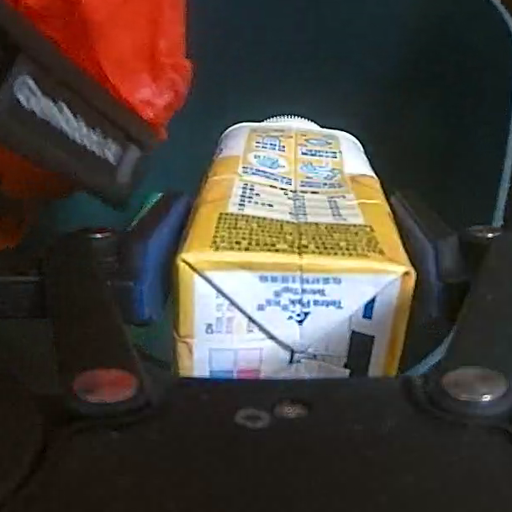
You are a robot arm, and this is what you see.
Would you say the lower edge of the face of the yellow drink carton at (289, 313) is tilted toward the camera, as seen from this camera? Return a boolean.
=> false
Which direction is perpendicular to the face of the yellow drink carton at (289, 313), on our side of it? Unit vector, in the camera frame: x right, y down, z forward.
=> x=-0.04, y=0.46, z=-0.89
